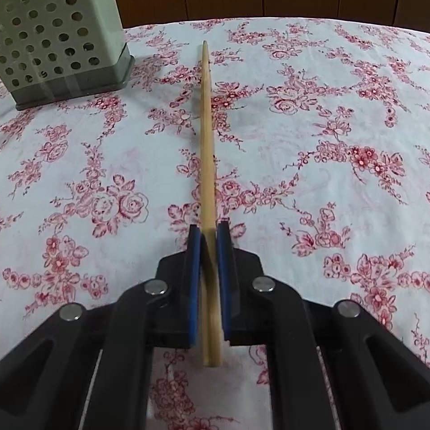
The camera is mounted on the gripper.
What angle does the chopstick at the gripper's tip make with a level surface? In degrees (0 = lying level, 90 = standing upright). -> 0°
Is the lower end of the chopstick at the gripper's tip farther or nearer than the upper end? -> Nearer
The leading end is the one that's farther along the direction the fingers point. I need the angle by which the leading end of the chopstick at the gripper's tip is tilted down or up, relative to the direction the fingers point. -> Up by 36°
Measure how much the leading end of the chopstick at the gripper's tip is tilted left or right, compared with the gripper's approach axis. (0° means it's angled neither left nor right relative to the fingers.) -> Left by 1°
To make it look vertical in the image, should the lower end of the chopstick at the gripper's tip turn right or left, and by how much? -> Turn it left by 1°
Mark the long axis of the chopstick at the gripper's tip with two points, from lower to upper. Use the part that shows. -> (212,367) and (204,41)
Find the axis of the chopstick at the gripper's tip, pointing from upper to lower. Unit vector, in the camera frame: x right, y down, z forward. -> [0.03, 0.87, -0.49]
